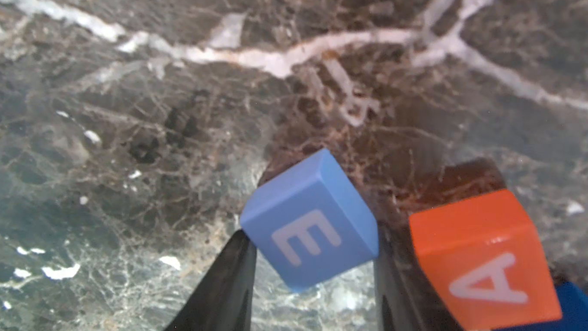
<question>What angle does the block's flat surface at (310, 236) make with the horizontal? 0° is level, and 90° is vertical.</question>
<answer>5°</answer>
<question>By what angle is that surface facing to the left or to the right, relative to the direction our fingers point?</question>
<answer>left by 5°</answer>
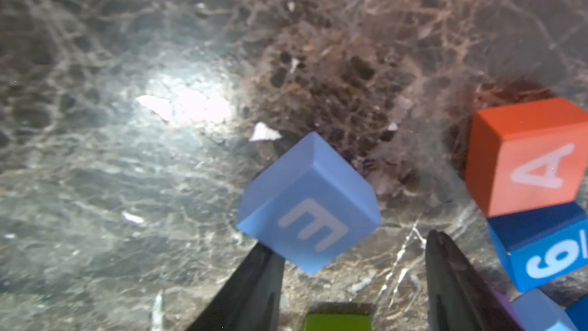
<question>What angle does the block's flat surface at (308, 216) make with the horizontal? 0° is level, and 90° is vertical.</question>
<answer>1°</answer>
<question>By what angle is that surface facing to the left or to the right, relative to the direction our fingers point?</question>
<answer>right by 7°</answer>
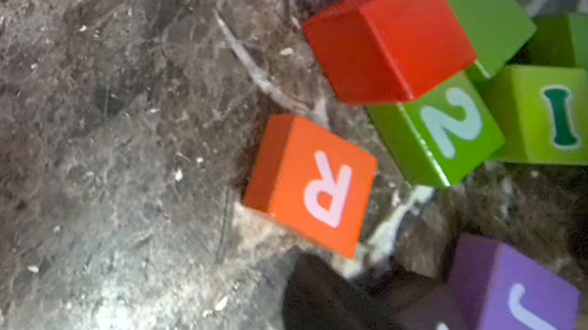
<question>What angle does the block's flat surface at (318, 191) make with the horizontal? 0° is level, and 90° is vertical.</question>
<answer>2°</answer>
